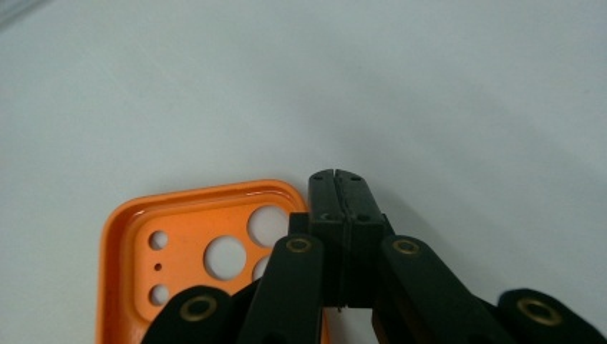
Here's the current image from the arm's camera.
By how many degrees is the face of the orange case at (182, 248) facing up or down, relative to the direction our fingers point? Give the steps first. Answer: Normal (right, down, forward): x=-0.02, y=-0.27, z=-0.96
Fingers: x=-0.01, y=-0.31, z=0.95
Result: Up by 34°
